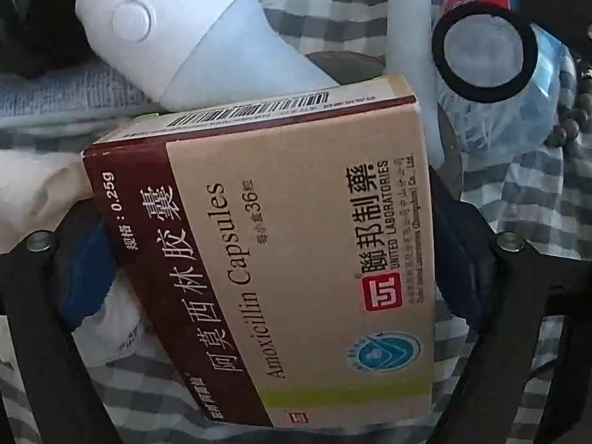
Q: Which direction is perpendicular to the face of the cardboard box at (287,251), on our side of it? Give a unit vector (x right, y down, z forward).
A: (-0.10, 0.50, -0.86)
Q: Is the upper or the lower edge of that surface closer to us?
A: The upper edge
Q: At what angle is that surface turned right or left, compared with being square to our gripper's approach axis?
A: 9 degrees left
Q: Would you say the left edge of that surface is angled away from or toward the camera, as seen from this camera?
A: Away from the camera
